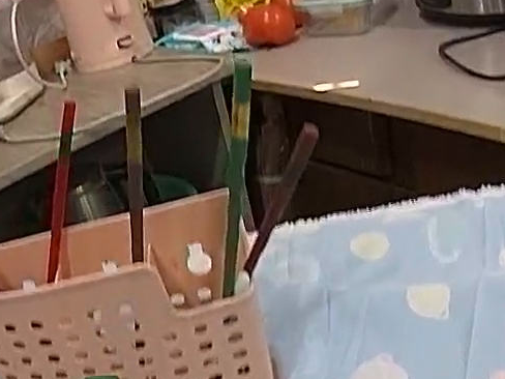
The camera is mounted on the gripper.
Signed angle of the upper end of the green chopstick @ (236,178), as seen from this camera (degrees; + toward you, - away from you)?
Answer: 33
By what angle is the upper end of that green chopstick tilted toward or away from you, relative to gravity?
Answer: toward by 6°
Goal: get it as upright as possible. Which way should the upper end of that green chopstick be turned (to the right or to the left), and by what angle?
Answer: turn it left by 16°
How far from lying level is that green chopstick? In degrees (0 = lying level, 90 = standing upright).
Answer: 73°
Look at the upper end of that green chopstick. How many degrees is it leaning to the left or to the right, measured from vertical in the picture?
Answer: right by 4°
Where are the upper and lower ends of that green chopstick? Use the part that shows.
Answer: (242,59) and (227,298)
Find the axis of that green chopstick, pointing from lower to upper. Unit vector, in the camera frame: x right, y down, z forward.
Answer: [0.07, -0.84, -0.53]
